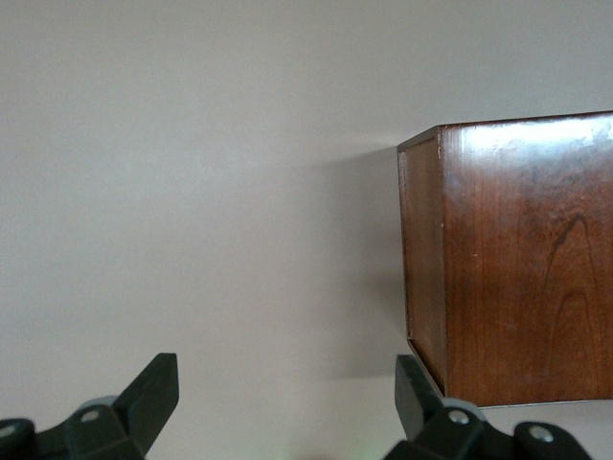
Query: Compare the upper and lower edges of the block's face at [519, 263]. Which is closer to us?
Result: Upper
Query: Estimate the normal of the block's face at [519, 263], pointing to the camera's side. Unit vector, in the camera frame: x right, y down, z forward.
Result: (-0.03, 0.11, -0.99)
